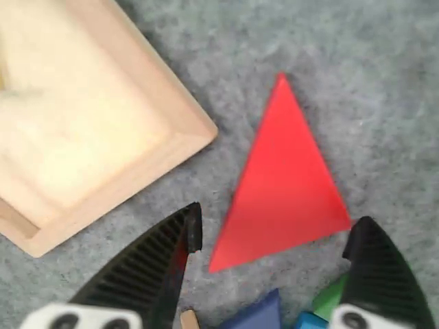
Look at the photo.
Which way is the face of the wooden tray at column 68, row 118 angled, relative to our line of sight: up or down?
down
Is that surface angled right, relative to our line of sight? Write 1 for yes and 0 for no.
0
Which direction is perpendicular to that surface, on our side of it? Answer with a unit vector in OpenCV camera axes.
[-0.15, 0.51, -0.85]
